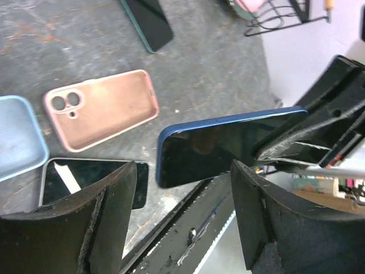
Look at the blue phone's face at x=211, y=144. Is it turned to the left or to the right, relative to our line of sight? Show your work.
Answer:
Normal (right, down, forward): (0.37, 0.62, -0.69)
Result: to the right
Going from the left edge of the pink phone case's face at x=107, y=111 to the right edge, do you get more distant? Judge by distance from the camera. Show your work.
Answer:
Normal (right, down, forward): (0.73, -0.03, -0.68)
Result: yep
